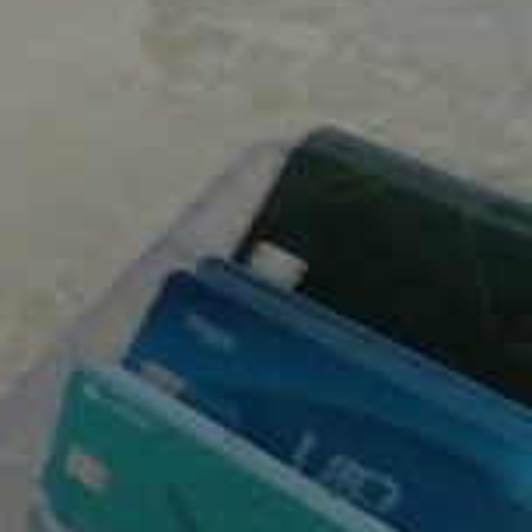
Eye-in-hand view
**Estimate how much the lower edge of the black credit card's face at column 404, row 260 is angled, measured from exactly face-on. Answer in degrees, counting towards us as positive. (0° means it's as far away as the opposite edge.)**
5

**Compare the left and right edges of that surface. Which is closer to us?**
The right edge.

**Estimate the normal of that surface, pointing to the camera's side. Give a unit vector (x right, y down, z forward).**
[-0.42, -0.08, -0.91]

